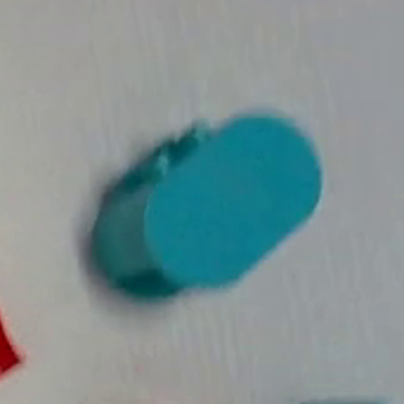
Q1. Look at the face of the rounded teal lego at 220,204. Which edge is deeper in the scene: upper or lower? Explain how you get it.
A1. Normal (right, down, forward): x=0.51, y=-0.20, z=-0.84
Result: The upper edge.

